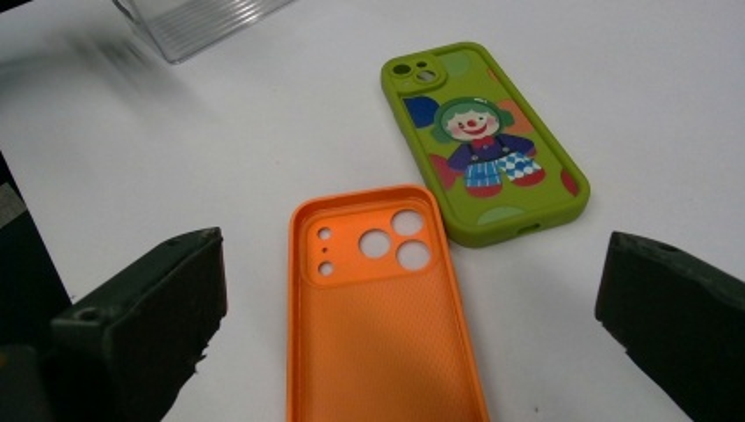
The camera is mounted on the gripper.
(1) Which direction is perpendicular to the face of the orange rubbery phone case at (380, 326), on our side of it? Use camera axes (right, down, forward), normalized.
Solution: x=-0.13, y=-0.56, z=-0.82
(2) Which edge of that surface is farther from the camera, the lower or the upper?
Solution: The upper edge
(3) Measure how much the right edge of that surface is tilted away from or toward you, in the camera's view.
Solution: Toward me by 7°
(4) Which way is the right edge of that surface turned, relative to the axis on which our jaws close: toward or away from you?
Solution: Toward me
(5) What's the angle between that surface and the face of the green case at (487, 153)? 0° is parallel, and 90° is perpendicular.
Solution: 1°
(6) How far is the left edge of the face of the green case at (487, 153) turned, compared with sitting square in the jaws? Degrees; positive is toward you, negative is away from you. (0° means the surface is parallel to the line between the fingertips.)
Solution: -7
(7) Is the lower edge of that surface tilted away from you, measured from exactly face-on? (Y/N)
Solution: N
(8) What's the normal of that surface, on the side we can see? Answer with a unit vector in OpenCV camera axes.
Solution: x=-0.11, y=-0.56, z=-0.82
